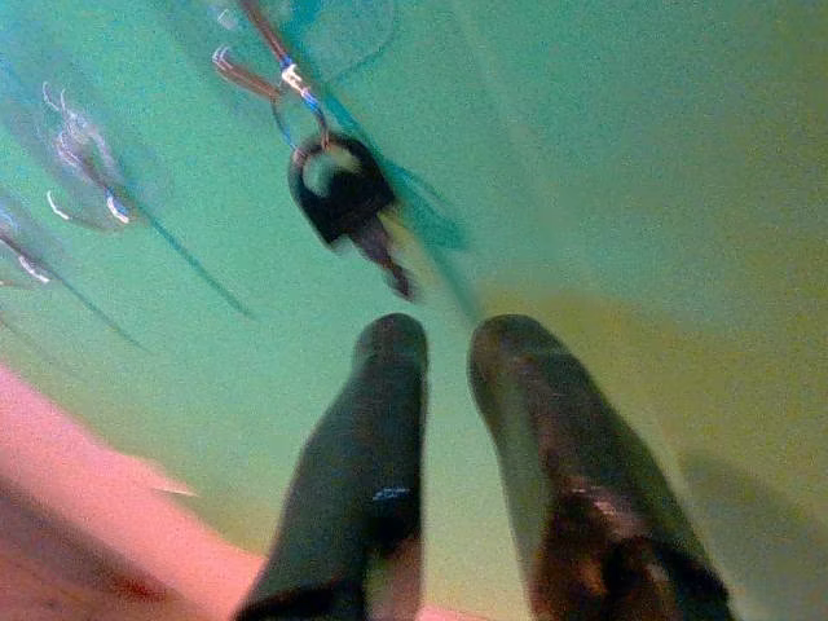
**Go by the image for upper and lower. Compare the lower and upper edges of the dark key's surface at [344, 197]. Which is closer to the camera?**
upper

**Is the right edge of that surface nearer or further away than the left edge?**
nearer

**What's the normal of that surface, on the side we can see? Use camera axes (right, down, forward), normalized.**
x=-0.25, y=0.48, z=-0.84

